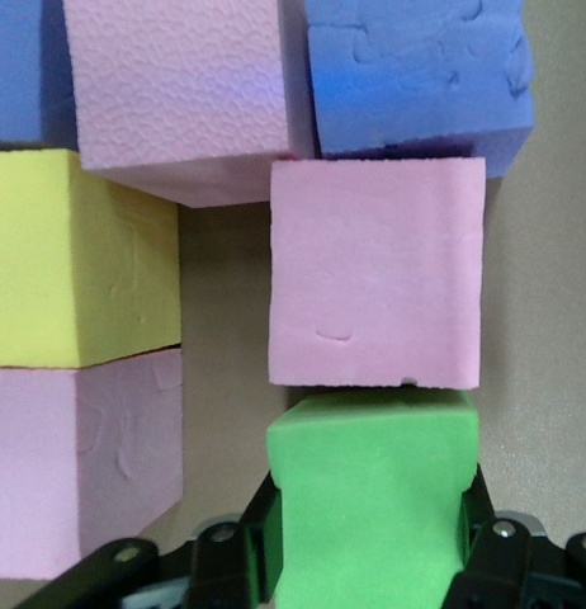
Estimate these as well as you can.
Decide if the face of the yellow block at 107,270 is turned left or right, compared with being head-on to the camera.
Right.

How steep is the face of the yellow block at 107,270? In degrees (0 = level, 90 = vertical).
88°.

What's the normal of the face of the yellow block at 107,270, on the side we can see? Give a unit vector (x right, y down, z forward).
x=0.95, y=-0.02, z=-0.31

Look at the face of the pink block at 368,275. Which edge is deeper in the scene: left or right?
Left.

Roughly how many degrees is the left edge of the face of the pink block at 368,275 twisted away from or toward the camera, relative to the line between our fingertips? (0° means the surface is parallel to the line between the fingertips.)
4° away.

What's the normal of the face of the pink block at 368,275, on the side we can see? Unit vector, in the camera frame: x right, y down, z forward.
x=-0.29, y=0.02, z=-0.96

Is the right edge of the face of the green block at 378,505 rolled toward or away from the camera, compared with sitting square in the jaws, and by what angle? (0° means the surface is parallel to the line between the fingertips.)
0°.

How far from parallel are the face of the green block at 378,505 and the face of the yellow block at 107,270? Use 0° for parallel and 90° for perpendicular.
84°.

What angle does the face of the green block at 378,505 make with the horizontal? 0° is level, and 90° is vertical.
4°.

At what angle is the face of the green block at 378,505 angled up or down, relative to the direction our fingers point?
5° up.

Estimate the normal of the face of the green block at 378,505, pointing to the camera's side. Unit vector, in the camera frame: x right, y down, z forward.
x=-0.22, y=0.02, z=-0.98

